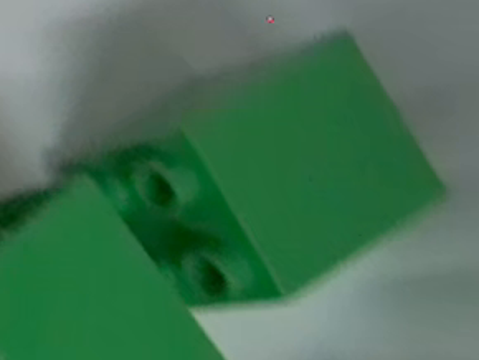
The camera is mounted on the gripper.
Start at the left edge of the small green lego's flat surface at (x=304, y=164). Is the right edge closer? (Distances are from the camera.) no
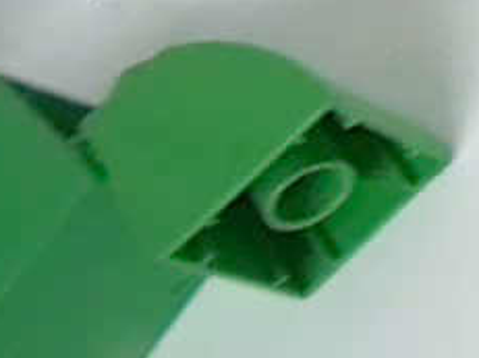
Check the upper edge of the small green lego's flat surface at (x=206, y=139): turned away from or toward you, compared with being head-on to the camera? away
